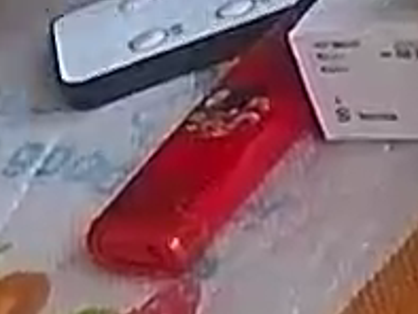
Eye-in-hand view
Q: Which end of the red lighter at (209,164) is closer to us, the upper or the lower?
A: Lower.
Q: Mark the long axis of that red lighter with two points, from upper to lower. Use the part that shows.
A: (311,53) and (111,278)
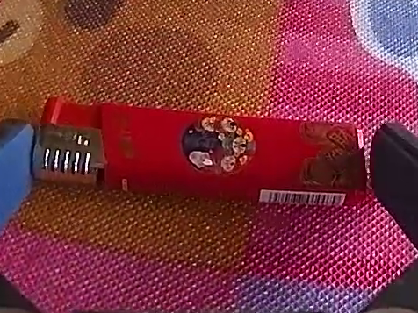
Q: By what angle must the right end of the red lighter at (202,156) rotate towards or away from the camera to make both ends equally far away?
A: Turn it 3° towards the camera.
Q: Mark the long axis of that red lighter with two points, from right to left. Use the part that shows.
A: (368,170) and (37,134)
